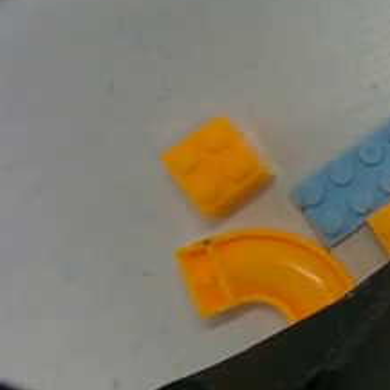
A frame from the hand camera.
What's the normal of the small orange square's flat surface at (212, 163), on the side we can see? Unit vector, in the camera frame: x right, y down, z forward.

[-0.30, -0.08, -0.95]

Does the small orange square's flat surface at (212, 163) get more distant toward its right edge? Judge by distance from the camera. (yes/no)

no

